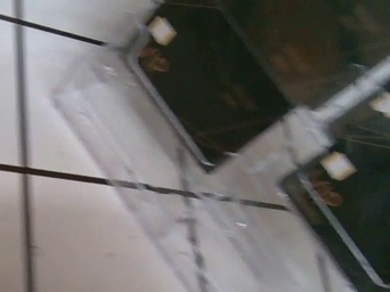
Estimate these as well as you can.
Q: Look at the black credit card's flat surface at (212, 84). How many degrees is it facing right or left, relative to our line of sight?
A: Left by 6 degrees.
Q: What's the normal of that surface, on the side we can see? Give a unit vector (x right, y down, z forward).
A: [-0.14, 0.02, -0.99]
